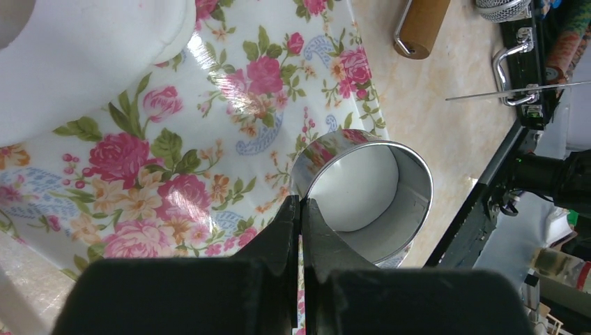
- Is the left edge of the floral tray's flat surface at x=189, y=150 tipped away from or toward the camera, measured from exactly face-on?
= Toward
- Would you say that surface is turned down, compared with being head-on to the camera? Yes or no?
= Yes
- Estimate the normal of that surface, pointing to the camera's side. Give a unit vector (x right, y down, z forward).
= x=0.60, y=0.22, z=-0.77
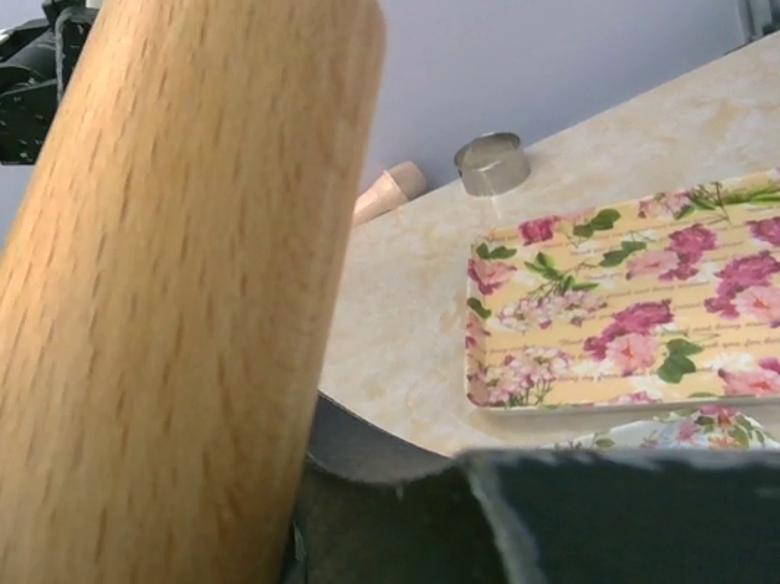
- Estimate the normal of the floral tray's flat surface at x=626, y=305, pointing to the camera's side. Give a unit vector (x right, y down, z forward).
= x=-0.35, y=-0.72, z=-0.60
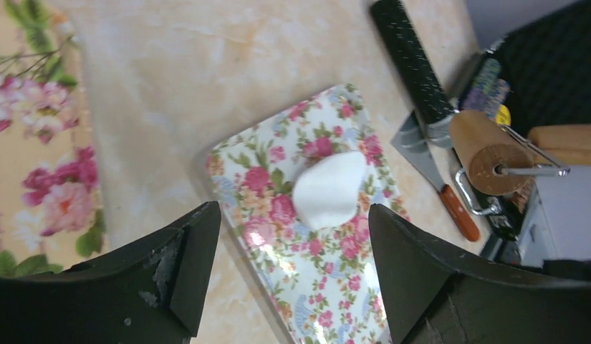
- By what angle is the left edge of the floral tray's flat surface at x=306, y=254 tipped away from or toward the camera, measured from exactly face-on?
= Toward by 39 degrees
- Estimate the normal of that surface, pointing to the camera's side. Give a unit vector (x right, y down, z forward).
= x=0.59, y=-0.10, z=-0.80
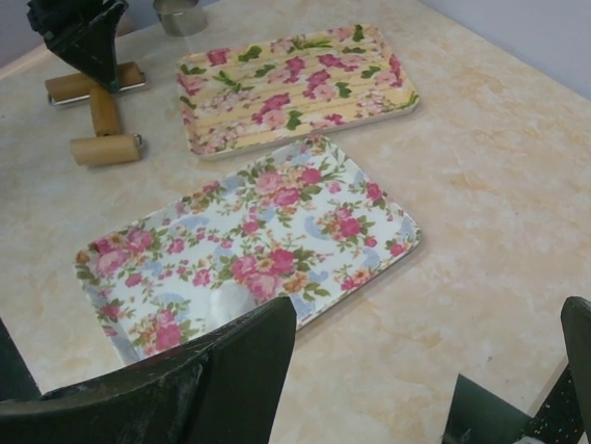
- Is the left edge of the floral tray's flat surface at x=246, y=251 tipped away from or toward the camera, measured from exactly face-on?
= Away
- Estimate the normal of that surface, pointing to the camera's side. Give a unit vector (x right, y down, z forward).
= x=-0.19, y=-0.61, z=-0.77
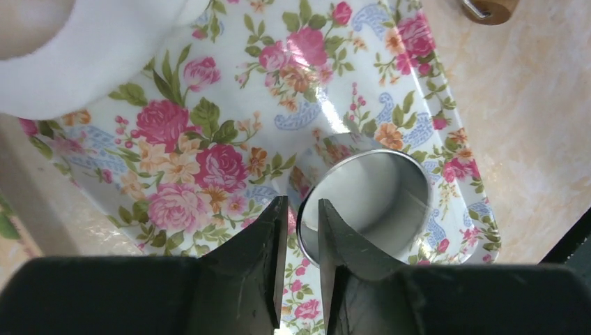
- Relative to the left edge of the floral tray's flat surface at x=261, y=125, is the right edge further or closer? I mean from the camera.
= Further
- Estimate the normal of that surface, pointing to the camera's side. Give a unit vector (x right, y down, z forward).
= x=0.33, y=0.22, z=-0.92
